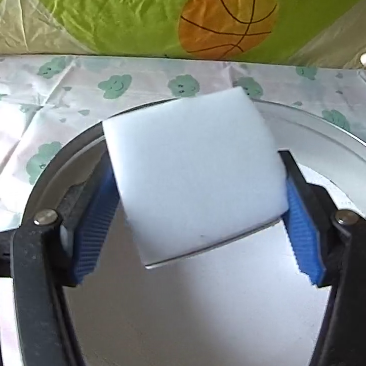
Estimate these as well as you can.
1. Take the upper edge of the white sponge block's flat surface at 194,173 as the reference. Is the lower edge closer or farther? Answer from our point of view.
Closer
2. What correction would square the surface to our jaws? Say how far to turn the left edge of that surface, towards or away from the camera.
Turn it 4° away from the camera
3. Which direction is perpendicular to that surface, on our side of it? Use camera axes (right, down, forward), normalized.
[0.06, -0.30, -0.95]
